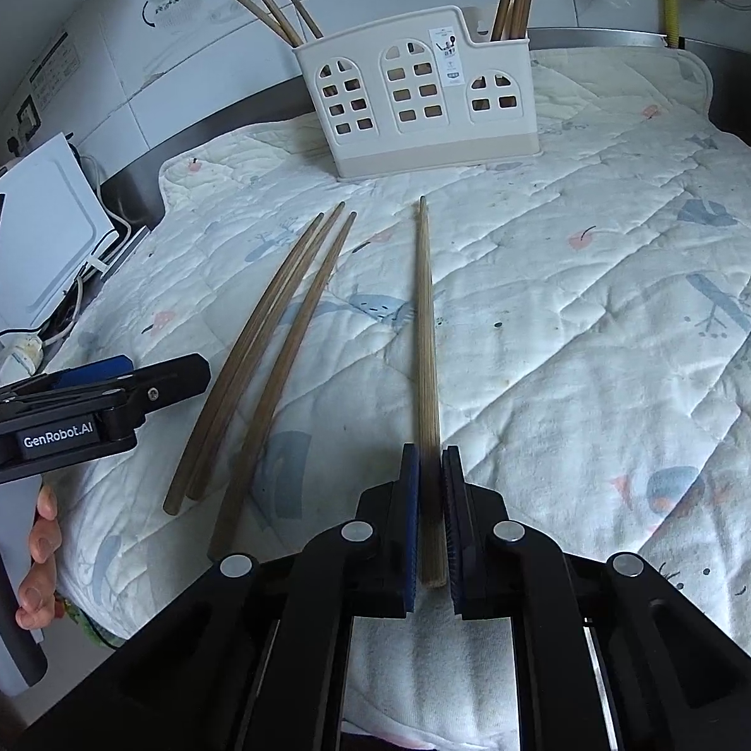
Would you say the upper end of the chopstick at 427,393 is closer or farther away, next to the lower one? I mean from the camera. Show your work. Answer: Ends: upper 421,197; lower 434,587
Axis, lower to upper (right, down, forward): x=0.06, y=-0.76, z=0.65
Result: farther away
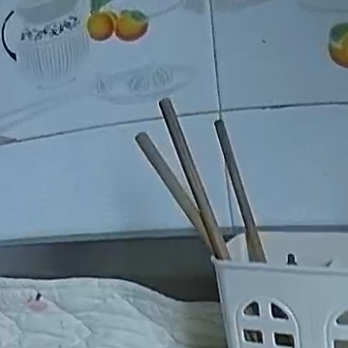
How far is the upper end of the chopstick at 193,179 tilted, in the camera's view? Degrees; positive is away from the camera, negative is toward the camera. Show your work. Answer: Ends: upper 163,97; lower 223,261
Axis, lower to upper (right, down, forward): x=-0.35, y=-0.93, z=-0.10
Result: -7
